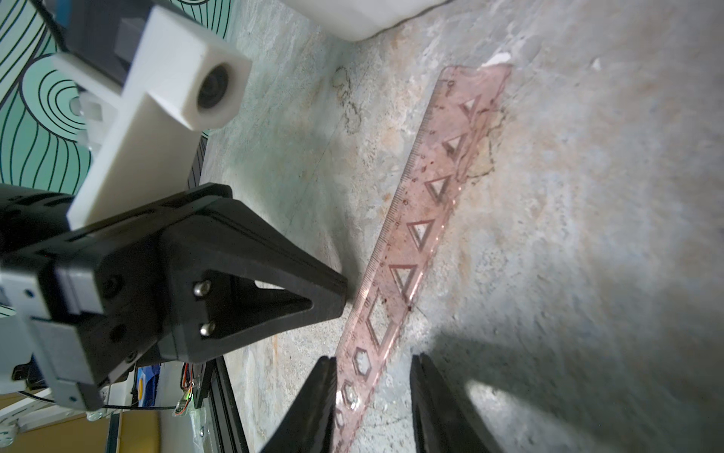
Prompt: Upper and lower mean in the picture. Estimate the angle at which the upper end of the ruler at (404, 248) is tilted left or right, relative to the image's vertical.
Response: Right by 21 degrees.

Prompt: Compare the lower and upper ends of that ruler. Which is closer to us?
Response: Upper.

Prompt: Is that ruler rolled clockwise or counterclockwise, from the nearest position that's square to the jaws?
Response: Clockwise.

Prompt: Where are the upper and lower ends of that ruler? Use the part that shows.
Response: (478, 56) and (328, 448)

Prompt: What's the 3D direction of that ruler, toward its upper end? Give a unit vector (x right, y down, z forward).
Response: x=0.33, y=-0.91, z=-0.25

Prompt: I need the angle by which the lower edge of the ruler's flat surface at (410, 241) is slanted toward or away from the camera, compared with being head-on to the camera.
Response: Toward by 2 degrees.

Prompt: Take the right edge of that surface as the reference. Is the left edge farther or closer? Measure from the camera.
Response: Farther.

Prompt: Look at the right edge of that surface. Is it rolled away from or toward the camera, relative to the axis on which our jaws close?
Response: Toward.

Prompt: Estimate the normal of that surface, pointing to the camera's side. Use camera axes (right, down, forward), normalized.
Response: x=-0.73, y=-0.07, z=-0.68

